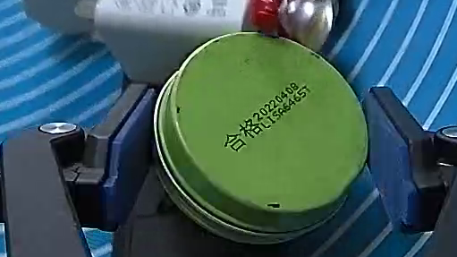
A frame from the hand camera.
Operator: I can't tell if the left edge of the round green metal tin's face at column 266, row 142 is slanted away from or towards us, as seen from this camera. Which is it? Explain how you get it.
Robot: Normal (right, down, forward): (0.17, -0.43, -0.89)
Result: towards
